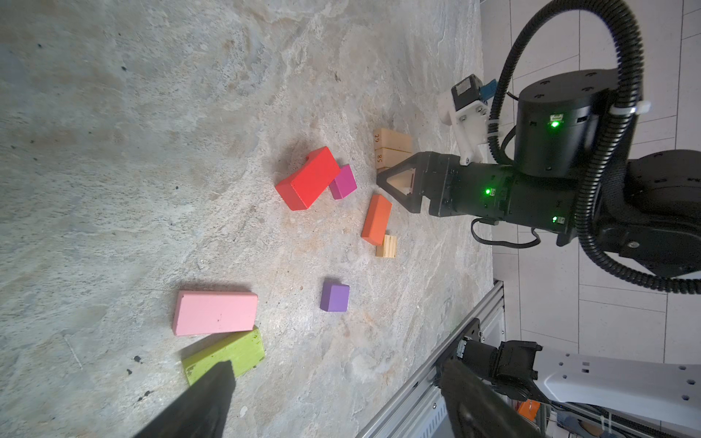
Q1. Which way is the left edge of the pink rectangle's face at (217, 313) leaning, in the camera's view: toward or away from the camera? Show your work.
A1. Normal (right, down, forward): [0.68, -0.01, -0.73]
Result: Toward the camera

